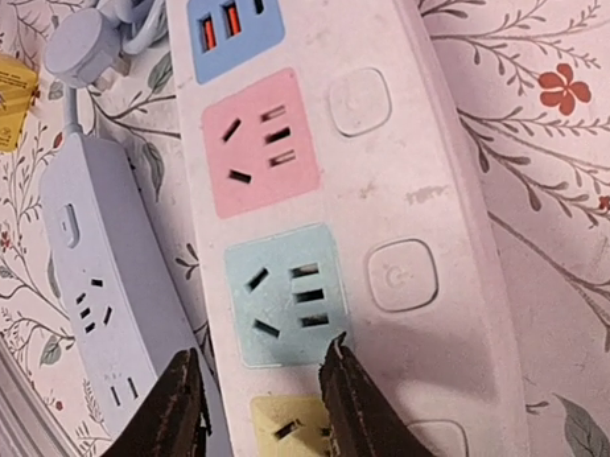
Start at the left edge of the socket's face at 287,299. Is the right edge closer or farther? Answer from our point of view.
closer
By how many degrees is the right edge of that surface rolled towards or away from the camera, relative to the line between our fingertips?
35° towards
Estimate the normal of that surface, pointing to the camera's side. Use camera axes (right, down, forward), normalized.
(-0.50, -0.01, -0.87)
